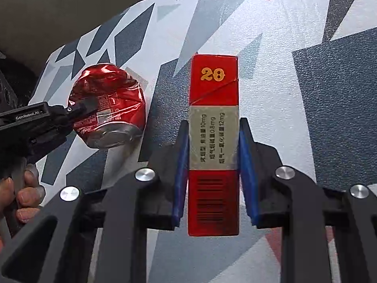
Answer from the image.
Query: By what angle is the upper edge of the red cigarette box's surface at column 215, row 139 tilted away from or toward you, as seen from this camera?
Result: Away by 5°.
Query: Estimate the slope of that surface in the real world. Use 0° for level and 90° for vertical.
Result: 36°.
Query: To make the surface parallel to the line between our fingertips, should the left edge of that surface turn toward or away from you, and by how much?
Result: Turn it away from me by 2°.
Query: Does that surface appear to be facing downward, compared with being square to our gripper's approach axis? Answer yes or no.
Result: No.
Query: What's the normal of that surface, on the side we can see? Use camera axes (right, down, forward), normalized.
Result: (-0.07, -0.07, -1.00)
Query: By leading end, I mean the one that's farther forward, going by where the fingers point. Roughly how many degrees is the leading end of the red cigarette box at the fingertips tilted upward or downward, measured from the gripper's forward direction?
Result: Up by 54°.
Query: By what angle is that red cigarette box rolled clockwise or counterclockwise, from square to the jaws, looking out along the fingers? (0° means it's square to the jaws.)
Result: 0°.
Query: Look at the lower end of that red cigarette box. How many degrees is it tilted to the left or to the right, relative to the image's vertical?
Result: 0°.
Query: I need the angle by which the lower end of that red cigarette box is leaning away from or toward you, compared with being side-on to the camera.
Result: Toward by 3°.
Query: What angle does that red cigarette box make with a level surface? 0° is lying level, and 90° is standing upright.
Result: 17°.
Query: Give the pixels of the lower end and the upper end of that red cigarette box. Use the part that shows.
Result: column 214, row 236 and column 213, row 54
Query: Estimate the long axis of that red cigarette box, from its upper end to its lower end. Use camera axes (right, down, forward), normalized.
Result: (-0.02, 1.00, -0.07)
